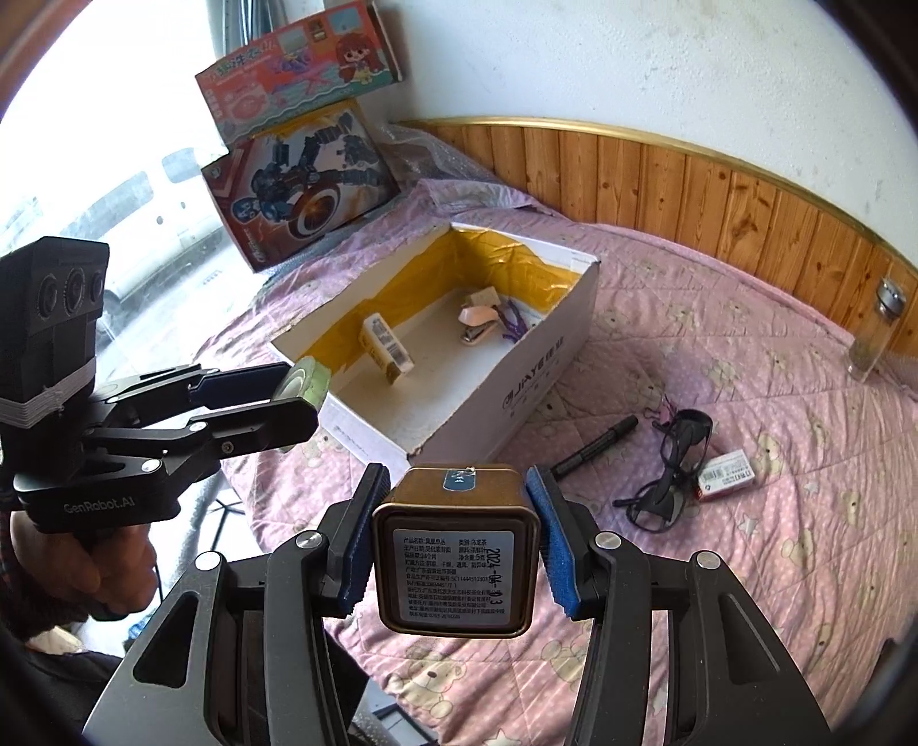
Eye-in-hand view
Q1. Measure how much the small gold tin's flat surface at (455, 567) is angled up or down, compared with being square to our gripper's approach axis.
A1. 21 deg up

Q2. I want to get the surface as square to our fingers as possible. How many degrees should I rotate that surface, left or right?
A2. Turn it 3 deg right

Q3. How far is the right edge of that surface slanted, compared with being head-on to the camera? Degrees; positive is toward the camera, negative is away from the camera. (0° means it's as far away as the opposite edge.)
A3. 3

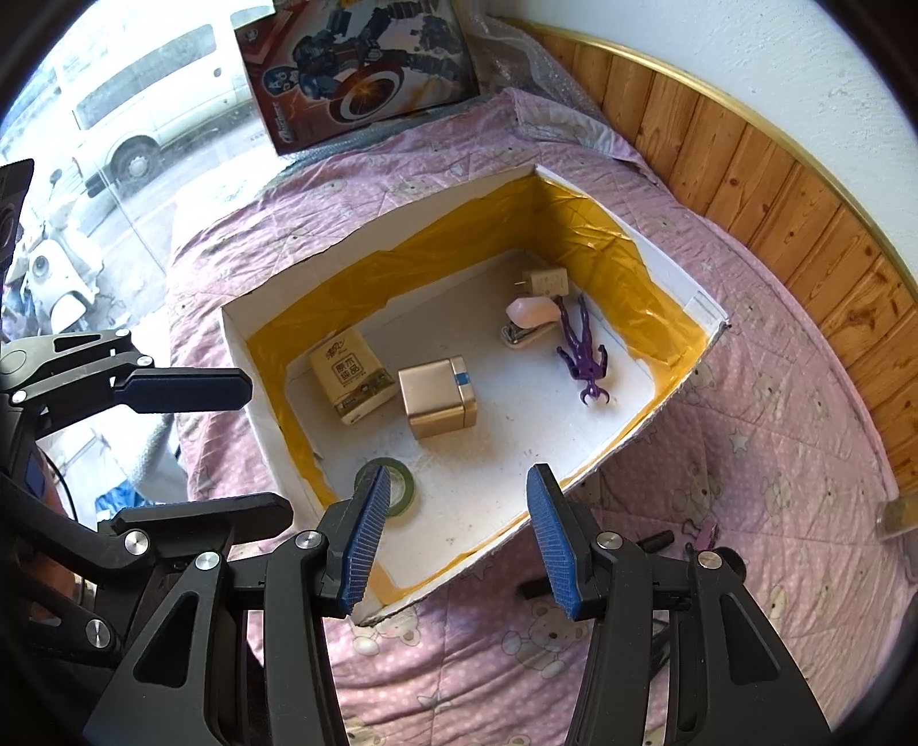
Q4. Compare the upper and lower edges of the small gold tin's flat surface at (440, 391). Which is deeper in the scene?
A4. The upper edge

